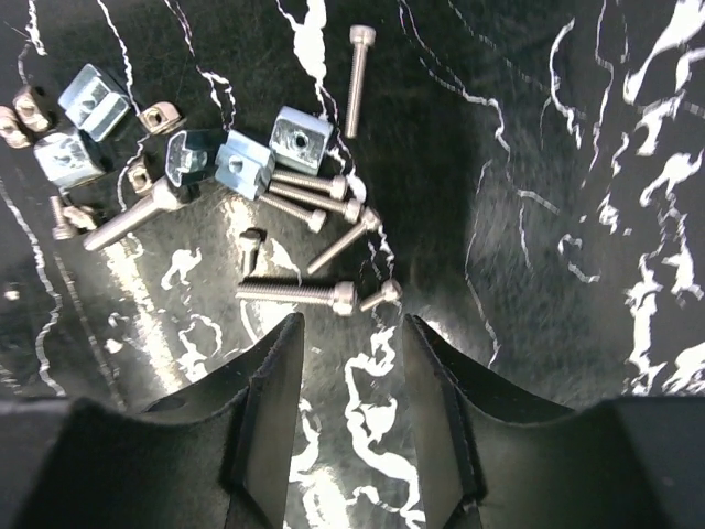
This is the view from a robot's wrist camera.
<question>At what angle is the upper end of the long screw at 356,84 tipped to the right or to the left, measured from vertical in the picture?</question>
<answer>to the right by 7°</answer>
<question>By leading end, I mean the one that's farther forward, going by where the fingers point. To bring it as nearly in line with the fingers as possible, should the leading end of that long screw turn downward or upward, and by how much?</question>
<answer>turn it downward by 62°</answer>
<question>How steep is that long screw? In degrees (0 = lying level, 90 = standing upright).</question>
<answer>3°</answer>
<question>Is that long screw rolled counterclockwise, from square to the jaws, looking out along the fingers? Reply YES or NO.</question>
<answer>NO</answer>
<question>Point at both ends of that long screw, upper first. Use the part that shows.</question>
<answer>363,25 and 350,137</answer>
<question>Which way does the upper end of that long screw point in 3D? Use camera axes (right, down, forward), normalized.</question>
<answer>[0.12, -0.92, -0.36]</answer>
